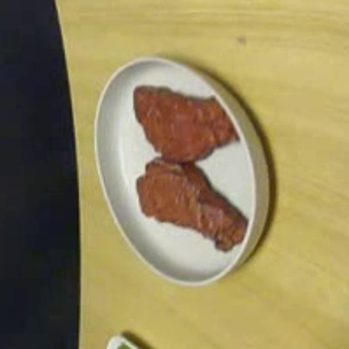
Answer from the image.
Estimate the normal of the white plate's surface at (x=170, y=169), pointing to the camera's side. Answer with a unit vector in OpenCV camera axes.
x=-0.75, y=0.19, z=-0.63
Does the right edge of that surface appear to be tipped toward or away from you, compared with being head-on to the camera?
Toward me
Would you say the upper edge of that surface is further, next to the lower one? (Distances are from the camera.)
No
